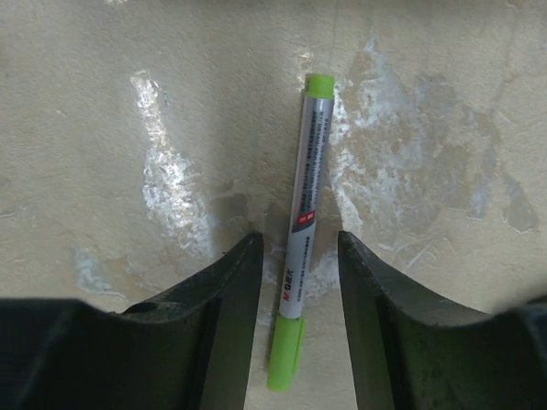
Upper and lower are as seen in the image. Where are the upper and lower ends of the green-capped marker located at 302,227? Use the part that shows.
322,74 and 280,391
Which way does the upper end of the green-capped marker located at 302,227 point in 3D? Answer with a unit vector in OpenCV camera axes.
[0.10, -0.94, -0.34]
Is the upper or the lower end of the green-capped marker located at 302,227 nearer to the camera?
upper
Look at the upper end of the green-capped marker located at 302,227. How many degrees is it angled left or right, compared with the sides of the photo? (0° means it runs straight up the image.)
8 degrees right
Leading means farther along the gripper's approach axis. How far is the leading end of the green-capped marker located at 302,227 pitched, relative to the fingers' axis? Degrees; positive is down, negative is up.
-58
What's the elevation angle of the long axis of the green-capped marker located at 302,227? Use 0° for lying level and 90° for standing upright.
1 degree
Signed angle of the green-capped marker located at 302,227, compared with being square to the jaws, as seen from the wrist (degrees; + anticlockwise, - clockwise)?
-8
